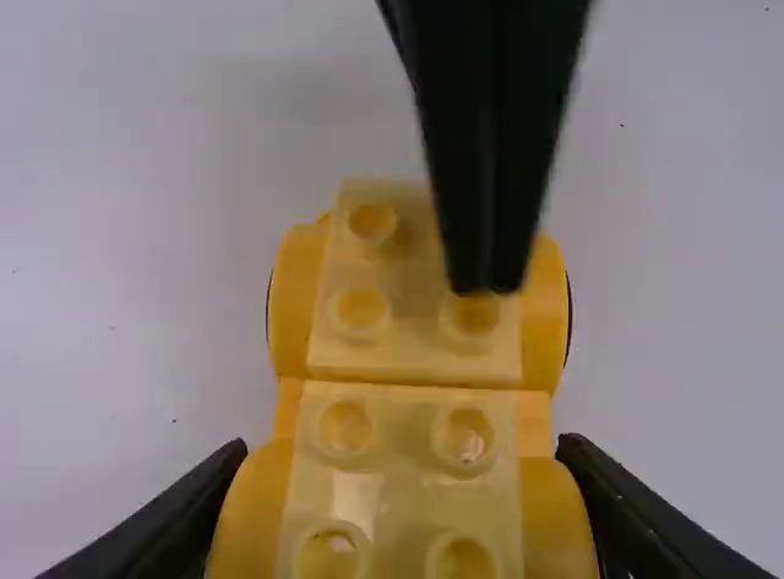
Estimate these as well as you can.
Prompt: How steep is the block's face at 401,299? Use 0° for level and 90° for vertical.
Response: 8°

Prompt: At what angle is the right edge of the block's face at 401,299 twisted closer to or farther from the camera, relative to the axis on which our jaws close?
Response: Closer by 3°

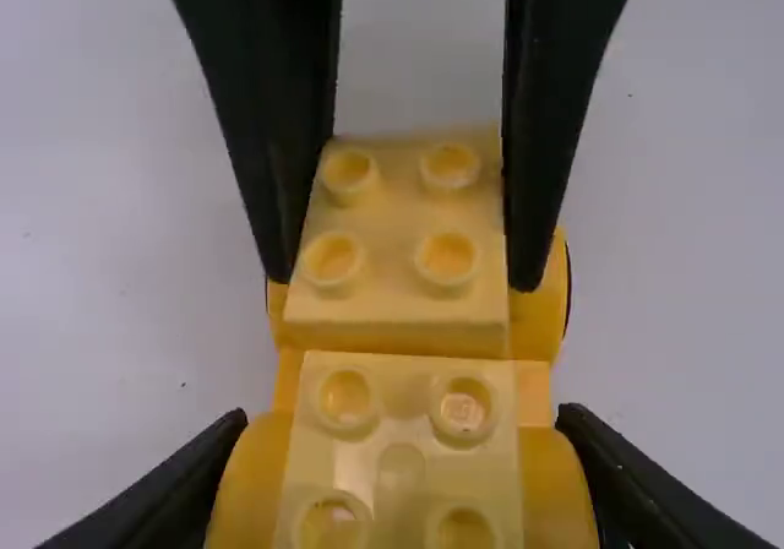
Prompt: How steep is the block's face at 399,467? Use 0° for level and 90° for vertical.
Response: 2°

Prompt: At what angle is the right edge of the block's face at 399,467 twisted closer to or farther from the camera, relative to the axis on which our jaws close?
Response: Closer by 2°

